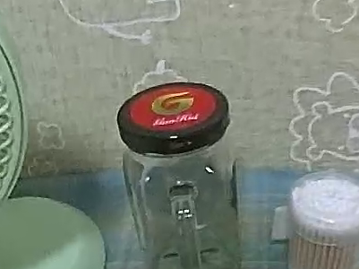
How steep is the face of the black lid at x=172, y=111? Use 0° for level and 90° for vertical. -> 2°
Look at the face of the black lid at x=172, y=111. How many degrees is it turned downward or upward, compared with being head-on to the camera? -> Up by 58°
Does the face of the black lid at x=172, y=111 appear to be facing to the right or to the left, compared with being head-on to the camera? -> Left
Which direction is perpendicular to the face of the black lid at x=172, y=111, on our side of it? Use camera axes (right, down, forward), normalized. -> x=-0.11, y=-0.81, z=-0.57
